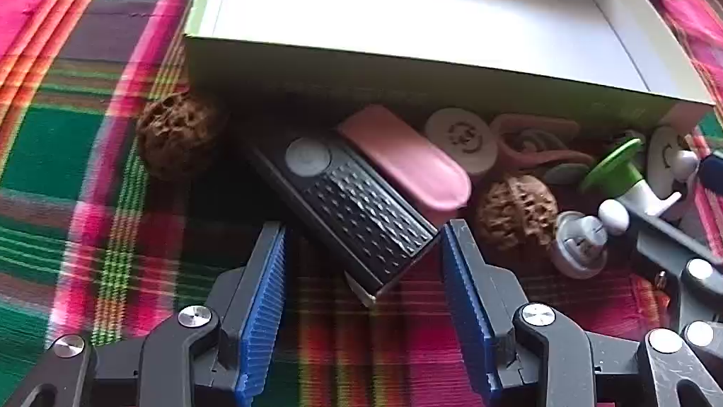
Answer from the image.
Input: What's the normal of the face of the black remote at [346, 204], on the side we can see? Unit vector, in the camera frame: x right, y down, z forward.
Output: x=0.11, y=-0.46, z=-0.88
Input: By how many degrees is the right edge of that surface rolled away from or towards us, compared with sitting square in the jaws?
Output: Away from us by 6 degrees
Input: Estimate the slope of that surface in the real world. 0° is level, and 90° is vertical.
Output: 5 degrees
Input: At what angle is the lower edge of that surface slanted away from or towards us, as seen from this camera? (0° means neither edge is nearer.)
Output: Towards us by 27 degrees
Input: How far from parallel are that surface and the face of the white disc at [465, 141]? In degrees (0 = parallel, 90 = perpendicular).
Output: 7 degrees
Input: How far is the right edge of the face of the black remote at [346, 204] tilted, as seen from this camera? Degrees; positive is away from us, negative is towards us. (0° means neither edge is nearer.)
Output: 5
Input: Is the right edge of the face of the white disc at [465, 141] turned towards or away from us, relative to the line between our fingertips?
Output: Away from us
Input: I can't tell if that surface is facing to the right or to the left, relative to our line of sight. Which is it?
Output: To the right
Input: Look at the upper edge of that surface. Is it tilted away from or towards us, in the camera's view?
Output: Away from us
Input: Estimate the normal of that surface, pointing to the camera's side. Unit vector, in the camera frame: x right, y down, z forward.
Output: x=0.23, y=-0.42, z=-0.88
